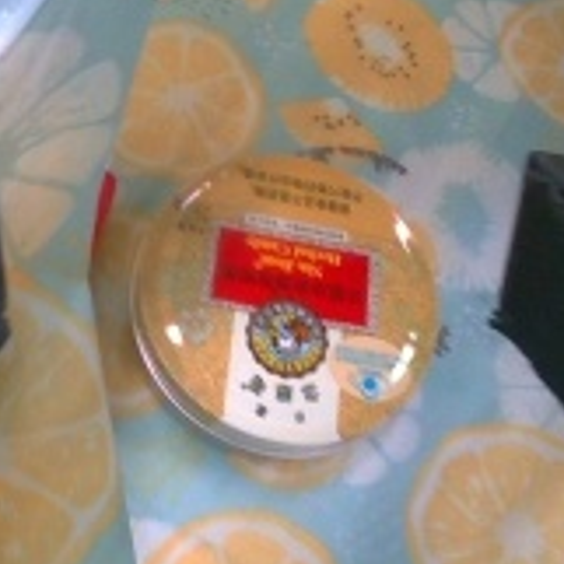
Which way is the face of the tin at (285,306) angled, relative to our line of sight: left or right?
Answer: Right.
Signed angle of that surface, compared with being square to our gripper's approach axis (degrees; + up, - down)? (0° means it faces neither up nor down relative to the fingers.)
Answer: 40
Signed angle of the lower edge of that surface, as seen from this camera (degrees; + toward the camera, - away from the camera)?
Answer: 20
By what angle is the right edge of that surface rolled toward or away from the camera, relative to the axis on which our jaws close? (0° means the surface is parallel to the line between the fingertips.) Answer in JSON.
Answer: {"direction": "away", "degrees": 10}
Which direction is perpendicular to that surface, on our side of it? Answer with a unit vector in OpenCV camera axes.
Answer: (0.26, -0.36, -0.89)
